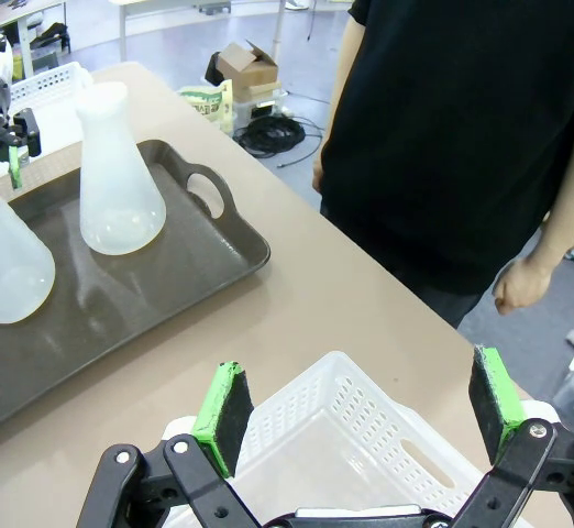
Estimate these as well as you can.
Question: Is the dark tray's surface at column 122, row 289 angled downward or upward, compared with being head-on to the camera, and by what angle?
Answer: up by 38 deg

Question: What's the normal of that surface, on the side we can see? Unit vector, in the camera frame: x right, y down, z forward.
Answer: (0.07, -0.65, -0.76)

